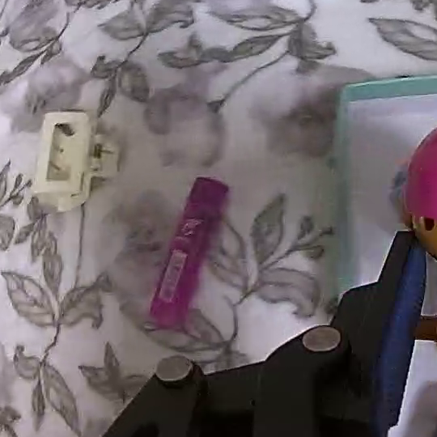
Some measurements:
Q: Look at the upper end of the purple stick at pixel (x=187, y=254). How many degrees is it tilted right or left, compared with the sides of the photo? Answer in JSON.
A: {"direction": "right", "degrees": 19}
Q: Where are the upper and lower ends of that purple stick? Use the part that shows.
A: (x=215, y=178) and (x=163, y=332)
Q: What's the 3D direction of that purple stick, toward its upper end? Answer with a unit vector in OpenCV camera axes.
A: x=0.37, y=-0.91, z=0.18
